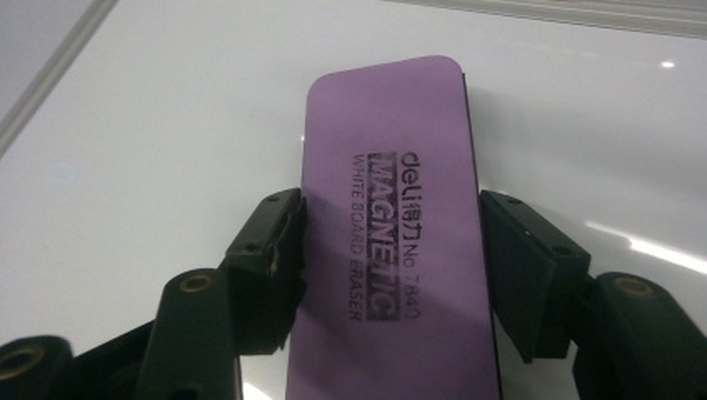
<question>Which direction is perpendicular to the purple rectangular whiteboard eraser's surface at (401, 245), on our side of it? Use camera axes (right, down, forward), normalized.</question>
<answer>(-0.25, -0.31, -0.92)</answer>
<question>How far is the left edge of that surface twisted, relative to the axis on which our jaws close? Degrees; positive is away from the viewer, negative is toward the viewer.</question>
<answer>15</answer>
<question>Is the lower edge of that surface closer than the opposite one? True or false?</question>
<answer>True.</answer>
